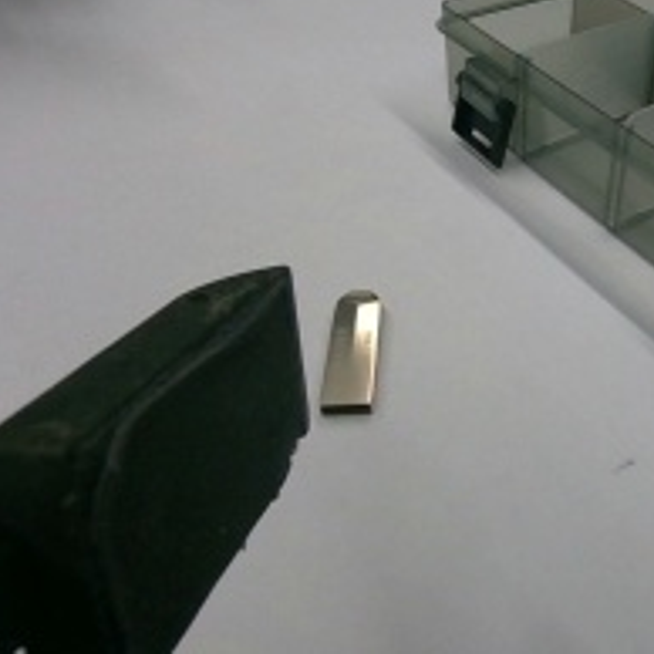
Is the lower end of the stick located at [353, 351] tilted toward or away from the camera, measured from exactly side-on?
Toward
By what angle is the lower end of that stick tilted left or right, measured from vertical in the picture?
7° left
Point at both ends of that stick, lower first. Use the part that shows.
[345, 414] and [361, 290]
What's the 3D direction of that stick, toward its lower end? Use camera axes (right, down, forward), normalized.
[-0.11, 0.76, -0.64]
